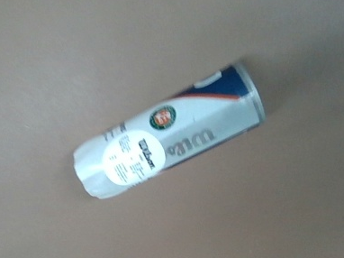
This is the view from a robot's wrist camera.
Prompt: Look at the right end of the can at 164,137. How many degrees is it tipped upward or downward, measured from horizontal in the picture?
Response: up by 29 degrees

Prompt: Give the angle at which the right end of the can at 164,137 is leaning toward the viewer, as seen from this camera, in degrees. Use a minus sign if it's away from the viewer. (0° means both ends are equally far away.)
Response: 5

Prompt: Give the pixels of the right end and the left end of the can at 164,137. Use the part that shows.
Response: 256,87 and 80,183

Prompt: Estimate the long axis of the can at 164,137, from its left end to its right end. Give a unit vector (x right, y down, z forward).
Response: (0.88, -0.47, -0.05)

